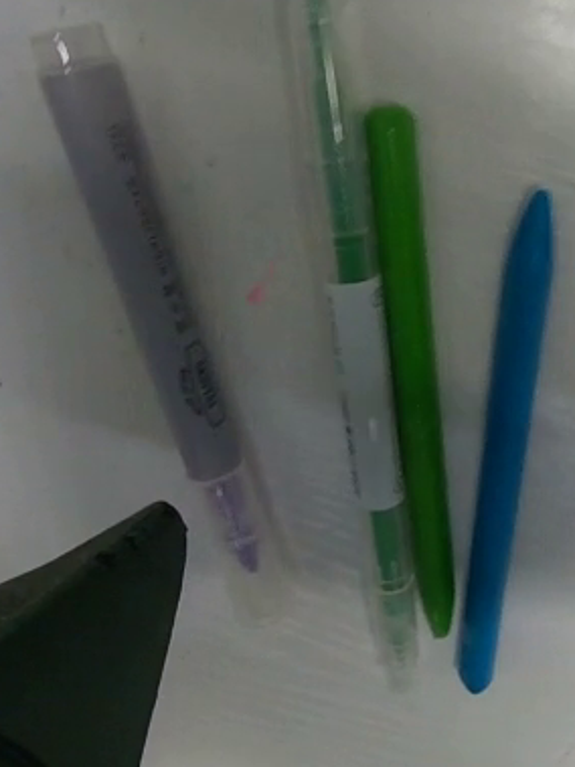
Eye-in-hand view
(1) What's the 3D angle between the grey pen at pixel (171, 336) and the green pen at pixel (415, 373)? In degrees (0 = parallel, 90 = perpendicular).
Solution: 6°
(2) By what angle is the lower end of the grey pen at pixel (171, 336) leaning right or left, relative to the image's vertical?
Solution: 20° right
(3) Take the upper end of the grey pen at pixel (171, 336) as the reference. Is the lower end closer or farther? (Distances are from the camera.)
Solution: Farther
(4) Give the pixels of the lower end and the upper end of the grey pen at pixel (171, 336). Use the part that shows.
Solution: (274, 609) and (58, 30)
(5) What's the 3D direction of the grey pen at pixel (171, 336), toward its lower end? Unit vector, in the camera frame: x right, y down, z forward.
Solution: x=0.26, y=0.86, z=0.43
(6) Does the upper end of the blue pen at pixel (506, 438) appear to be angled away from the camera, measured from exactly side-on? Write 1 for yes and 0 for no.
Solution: 0
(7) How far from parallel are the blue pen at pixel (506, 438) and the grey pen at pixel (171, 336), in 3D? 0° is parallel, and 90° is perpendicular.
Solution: 14°
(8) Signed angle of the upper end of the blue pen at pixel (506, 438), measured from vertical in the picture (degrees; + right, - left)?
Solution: 7
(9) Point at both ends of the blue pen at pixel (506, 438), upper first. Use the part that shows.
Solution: (538, 190) and (473, 692)
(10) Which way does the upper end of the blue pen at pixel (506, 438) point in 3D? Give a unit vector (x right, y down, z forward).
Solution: x=-0.02, y=-0.88, z=-0.48
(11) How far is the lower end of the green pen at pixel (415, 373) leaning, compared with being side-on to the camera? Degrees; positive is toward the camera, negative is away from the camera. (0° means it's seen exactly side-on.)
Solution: -32
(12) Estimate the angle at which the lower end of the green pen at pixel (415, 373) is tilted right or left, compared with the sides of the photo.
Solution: 6° right
